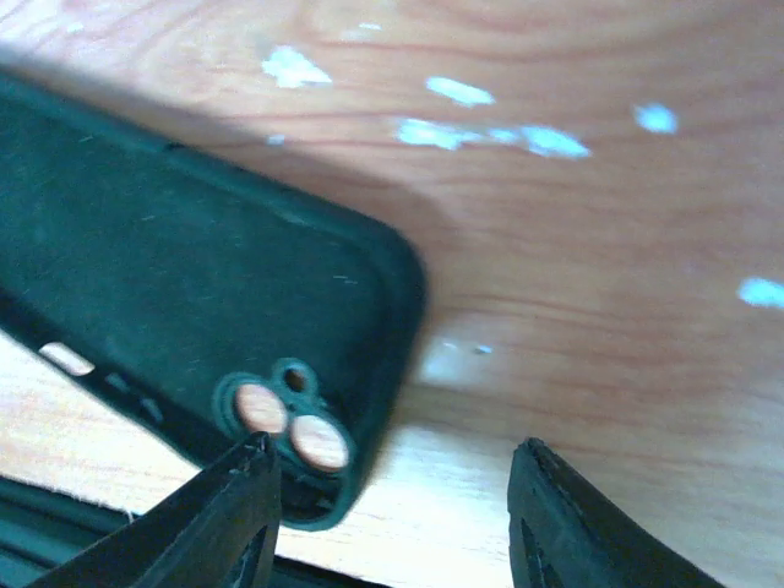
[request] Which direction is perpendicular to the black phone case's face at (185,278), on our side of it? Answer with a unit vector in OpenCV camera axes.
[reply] [-0.41, 0.29, -0.87]
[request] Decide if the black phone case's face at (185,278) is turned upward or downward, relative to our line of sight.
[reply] down
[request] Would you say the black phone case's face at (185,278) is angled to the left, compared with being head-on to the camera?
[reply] yes
